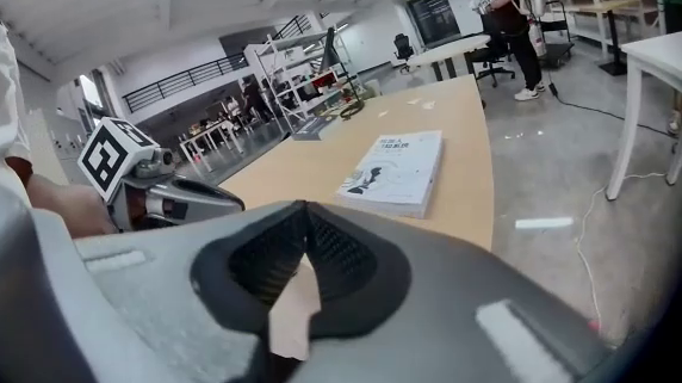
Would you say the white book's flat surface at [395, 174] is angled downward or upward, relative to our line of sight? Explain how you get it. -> Normal (right, down, forward): x=-0.36, y=-0.72, z=-0.60
Result: Upward
